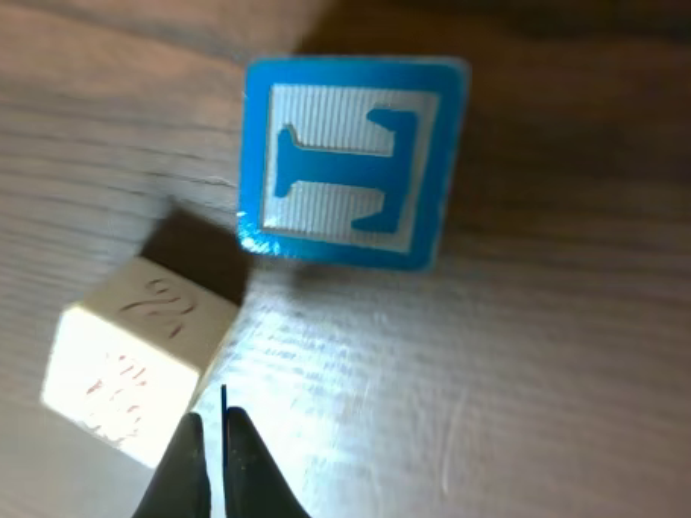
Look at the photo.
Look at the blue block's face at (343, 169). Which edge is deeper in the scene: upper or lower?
lower
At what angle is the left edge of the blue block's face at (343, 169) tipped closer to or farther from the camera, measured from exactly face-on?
farther by 3 degrees
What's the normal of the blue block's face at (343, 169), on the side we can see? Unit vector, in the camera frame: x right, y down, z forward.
x=-0.05, y=0.32, z=-0.95
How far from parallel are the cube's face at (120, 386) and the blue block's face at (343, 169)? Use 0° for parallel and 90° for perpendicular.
9 degrees
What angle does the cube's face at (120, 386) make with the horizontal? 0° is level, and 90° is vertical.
10 degrees
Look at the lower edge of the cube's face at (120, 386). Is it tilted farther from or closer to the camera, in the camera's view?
farther
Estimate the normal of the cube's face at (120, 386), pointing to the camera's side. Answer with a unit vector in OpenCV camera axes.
x=-0.03, y=0.17, z=-0.98
